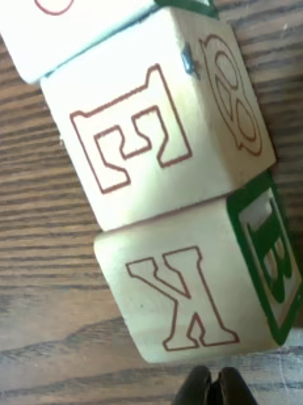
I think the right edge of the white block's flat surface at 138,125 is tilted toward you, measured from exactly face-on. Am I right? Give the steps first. Normal (right, down, forward): (-0.41, 0.29, -0.86)
Result: Yes
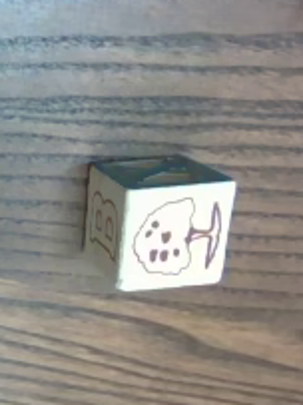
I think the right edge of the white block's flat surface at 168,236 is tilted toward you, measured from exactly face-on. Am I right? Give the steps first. Normal (right, down, forward): (0.41, 0.30, -0.86)
Result: No
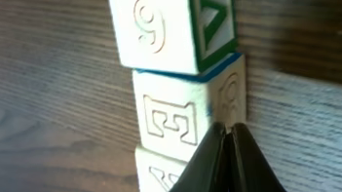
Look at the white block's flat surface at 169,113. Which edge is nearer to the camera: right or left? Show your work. Normal (right, down, forward): (-0.53, 0.43, -0.73)
Result: Right
